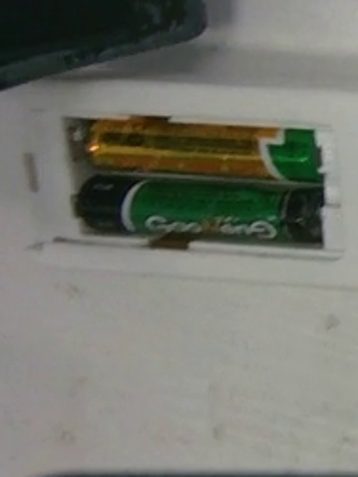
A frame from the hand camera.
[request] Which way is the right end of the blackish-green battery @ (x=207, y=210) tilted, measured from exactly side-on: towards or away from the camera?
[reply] towards
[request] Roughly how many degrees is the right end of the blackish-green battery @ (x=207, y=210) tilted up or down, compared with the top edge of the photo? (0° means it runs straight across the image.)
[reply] down by 4 degrees
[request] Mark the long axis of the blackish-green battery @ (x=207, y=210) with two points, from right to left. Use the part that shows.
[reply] (x=324, y=217) and (x=74, y=201)
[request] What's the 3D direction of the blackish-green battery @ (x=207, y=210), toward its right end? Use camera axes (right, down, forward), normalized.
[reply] (0.79, 0.06, -0.61)
